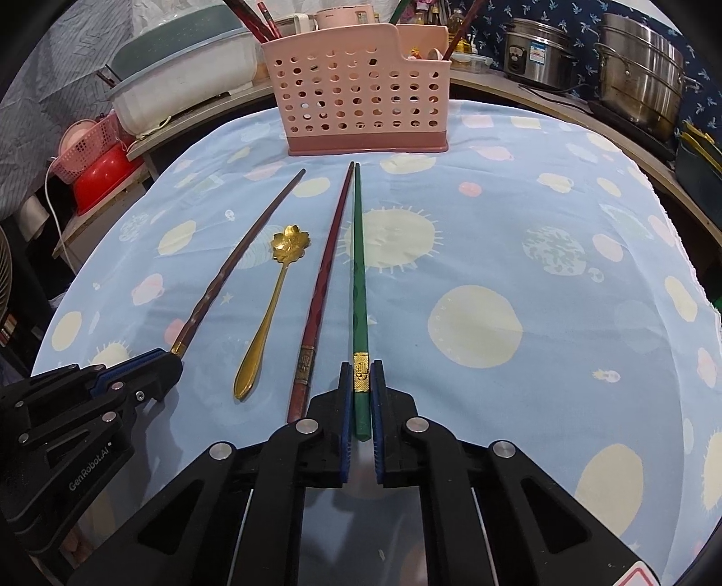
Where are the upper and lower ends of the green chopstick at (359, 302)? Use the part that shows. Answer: (356, 163) and (363, 441)
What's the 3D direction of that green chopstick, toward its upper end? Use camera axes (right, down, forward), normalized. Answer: x=-0.02, y=-0.76, z=0.65
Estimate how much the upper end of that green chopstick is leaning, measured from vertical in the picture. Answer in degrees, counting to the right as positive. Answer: -1
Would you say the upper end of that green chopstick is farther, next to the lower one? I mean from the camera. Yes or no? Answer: yes
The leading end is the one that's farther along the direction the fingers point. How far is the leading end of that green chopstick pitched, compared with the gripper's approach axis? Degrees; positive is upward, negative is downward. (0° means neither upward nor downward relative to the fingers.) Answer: 37
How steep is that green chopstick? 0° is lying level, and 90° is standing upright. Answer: 3°
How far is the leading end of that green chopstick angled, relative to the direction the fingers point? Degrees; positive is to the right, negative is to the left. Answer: -2
